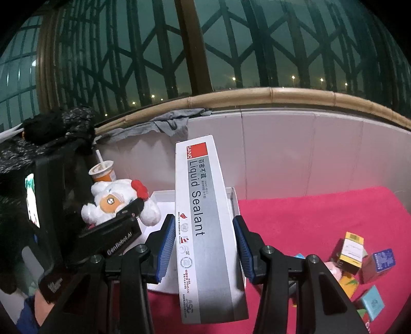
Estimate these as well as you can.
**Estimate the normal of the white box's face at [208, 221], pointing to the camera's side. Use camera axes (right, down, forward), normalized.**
x=-0.20, y=-0.66, z=-0.72

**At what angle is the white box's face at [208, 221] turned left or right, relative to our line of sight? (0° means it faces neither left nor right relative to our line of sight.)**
12 deg left

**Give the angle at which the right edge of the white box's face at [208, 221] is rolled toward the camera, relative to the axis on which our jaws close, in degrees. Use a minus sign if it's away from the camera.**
13

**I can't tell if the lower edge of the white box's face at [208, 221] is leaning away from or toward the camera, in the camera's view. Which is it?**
toward the camera

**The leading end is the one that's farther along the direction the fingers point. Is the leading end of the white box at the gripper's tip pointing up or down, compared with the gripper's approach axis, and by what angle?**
34 deg up

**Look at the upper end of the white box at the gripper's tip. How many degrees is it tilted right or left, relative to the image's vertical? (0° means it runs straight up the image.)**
7 deg left

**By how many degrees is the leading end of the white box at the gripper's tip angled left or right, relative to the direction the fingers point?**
7 deg left

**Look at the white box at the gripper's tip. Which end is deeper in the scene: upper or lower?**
the upper end

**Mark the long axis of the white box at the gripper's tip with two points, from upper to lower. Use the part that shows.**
[194, 136] and [215, 323]

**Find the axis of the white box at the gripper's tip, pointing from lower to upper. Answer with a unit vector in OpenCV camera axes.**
x=-0.11, y=-0.71, z=0.69

